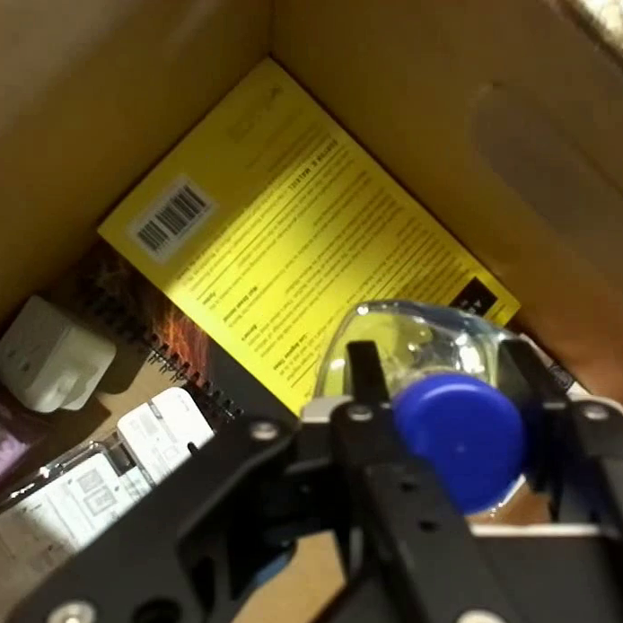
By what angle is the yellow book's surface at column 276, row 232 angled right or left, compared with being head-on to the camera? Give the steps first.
Normal (right, down, forward): (0.07, -0.03, -1.00)
Result: 1 degree right

